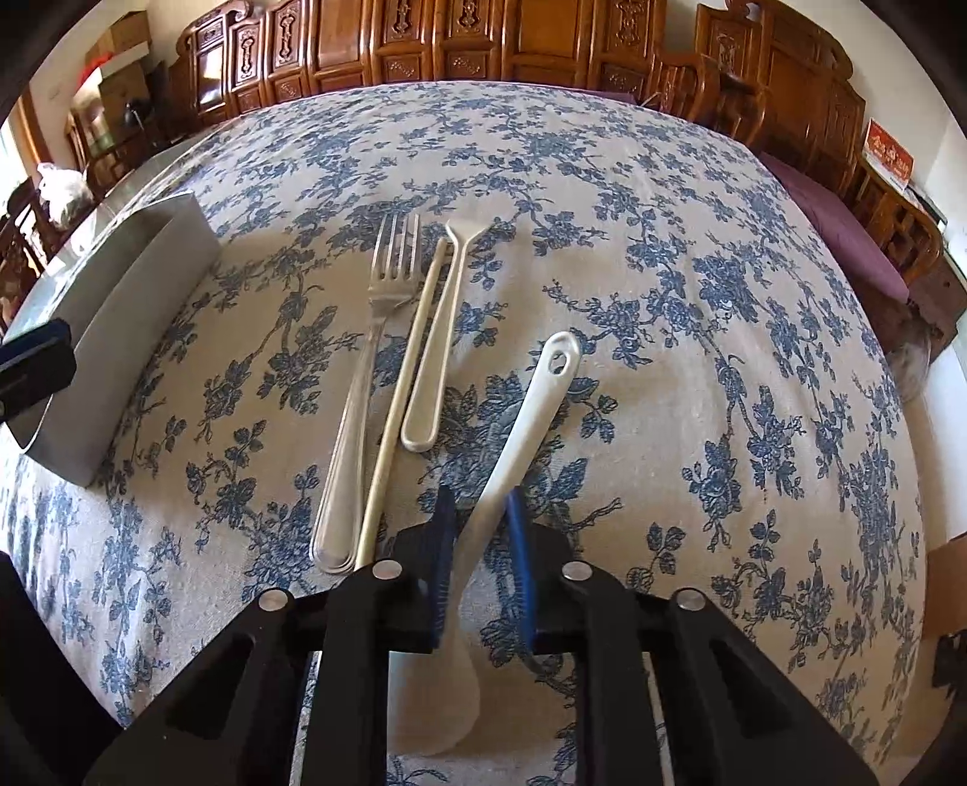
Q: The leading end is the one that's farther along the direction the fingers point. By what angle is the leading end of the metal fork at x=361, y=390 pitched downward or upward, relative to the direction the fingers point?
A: up by 47 degrees
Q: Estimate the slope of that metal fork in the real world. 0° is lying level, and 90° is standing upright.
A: 0 degrees
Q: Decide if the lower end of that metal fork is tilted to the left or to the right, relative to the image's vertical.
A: left
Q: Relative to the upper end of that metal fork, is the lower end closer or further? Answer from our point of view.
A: closer
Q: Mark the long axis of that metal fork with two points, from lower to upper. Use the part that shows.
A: x=330, y=573 and x=412, y=212
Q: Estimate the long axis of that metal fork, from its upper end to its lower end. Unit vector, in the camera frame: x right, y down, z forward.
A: (-0.04, 0.86, -0.51)
